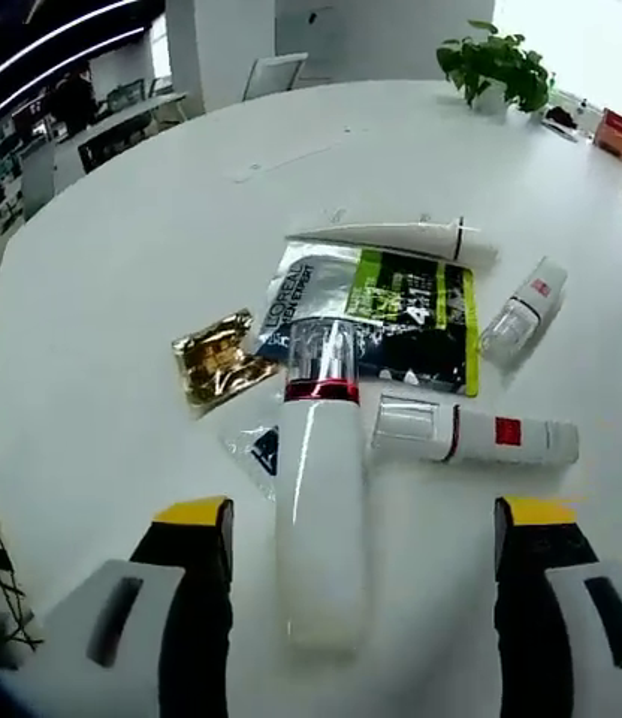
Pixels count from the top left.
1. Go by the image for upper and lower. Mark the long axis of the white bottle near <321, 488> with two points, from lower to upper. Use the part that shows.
<325, 652> and <325, 319>
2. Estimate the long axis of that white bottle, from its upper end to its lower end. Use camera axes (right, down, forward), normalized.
[-0.06, 0.87, -0.50]
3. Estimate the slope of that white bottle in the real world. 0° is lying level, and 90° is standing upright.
2 deg.
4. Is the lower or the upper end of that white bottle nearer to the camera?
Lower.
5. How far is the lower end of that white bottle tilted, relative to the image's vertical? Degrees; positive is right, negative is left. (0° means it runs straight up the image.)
0
